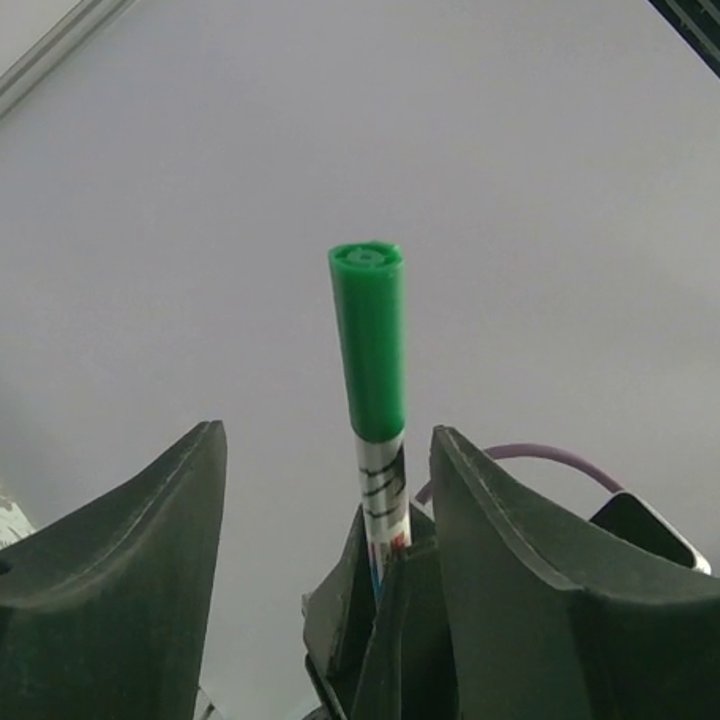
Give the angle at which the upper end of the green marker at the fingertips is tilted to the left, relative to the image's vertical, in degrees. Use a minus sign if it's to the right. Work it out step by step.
Ends: upper (365, 242); lower (392, 593)
Result: 4
